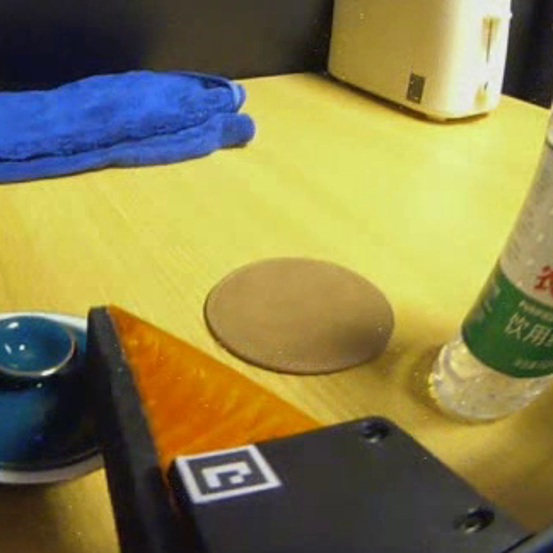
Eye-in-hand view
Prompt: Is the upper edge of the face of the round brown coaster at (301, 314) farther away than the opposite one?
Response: yes

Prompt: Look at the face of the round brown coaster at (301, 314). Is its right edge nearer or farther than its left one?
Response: farther

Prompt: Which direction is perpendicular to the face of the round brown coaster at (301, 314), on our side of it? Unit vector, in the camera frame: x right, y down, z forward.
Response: (0.19, -0.79, -0.58)

